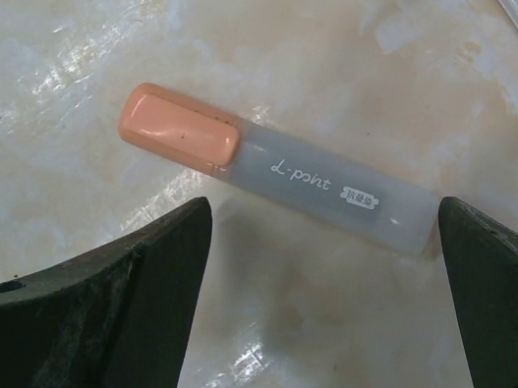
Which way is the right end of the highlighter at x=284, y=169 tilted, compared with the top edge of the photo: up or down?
down
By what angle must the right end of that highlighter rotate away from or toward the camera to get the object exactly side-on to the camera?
turn it 3 degrees away from the camera
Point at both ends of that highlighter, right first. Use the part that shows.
x=432, y=229 and x=124, y=105
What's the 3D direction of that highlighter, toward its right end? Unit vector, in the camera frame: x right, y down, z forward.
[0.92, 0.38, -0.07]
